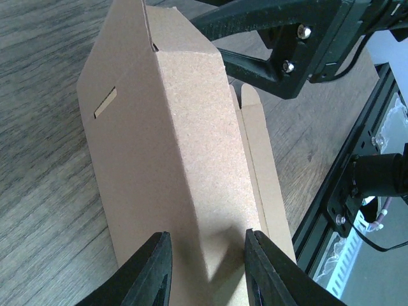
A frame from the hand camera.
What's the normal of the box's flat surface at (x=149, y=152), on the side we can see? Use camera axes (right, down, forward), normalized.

(-0.79, 0.19, -0.59)

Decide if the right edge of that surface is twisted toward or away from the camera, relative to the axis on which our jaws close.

toward

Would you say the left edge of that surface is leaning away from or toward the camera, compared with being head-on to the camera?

away

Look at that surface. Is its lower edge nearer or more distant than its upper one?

more distant

